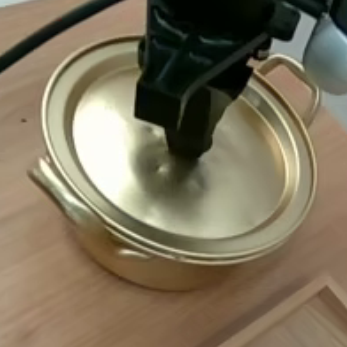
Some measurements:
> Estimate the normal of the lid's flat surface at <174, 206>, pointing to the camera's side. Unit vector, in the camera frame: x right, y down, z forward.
x=0.26, y=-0.62, z=-0.74
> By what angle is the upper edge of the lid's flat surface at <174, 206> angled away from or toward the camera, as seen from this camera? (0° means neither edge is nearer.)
37 degrees away from the camera
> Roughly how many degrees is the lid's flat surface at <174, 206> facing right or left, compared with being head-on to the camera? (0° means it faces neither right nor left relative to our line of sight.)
19 degrees right
